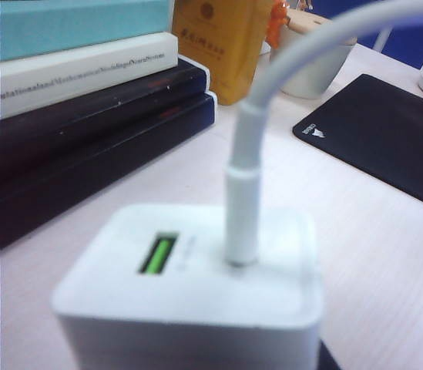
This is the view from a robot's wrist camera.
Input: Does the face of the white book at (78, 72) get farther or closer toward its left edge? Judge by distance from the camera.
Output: Closer.
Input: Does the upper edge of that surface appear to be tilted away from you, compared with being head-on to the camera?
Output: Nope.
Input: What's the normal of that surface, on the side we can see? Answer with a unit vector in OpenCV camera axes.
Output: x=0.84, y=0.32, z=-0.44
